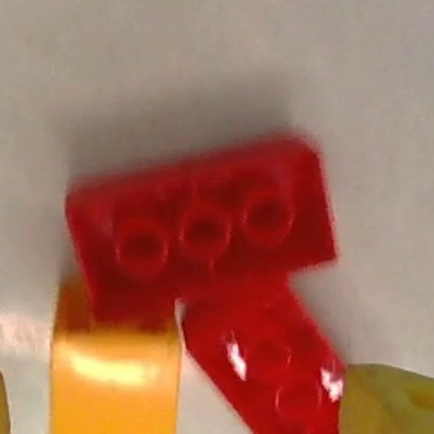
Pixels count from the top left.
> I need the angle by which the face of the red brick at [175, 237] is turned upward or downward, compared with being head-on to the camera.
18° down
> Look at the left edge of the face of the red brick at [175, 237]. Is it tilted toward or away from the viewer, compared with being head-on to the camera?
Toward
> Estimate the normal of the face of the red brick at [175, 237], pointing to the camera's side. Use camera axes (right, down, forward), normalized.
[0.19, 0.27, -0.94]
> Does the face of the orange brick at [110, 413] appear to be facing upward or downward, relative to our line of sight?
Down
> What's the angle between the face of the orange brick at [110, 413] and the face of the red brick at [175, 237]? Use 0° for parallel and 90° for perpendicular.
6°
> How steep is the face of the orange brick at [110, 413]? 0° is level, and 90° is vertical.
1°
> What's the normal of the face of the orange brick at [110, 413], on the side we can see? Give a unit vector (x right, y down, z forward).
[0.15, 0.36, -0.92]
